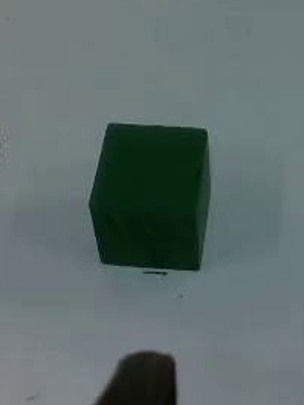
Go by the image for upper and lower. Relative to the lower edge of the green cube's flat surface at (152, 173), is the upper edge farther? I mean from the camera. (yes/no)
Yes
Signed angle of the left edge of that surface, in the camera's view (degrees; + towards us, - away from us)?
-7
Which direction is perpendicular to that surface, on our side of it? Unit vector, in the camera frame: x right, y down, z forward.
[-0.09, -0.59, -0.80]
